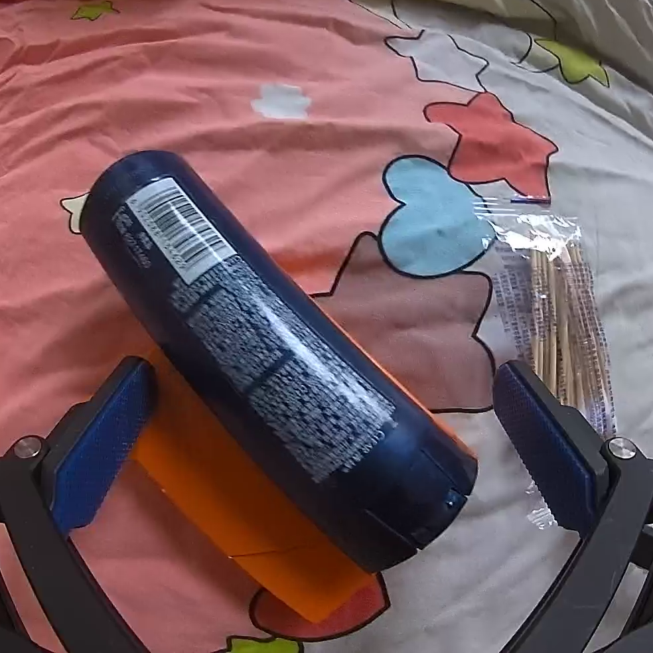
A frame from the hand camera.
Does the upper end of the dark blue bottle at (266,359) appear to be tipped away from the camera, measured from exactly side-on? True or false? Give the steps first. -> Ends: upper (116,162); lower (438,534)
Axis, lower to upper (right, down, forward): (-0.67, -0.74, 0.08)
Result: True
